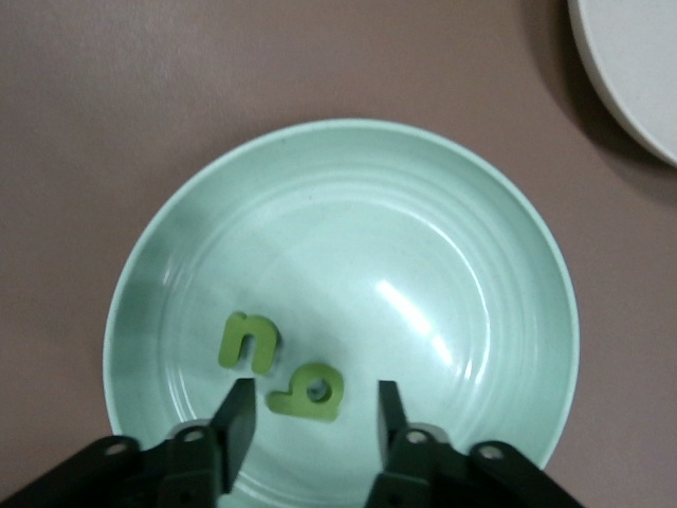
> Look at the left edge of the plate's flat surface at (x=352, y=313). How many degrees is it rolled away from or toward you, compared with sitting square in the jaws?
Toward me by 8 degrees.
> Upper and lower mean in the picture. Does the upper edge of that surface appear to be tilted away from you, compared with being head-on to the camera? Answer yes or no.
No.
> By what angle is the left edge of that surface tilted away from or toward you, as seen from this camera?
Toward me by 9 degrees.
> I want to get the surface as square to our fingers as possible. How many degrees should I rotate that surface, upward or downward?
Turn it upward by 1 degree.
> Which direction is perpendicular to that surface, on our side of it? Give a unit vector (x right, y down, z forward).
[0.13, 0.09, -0.99]
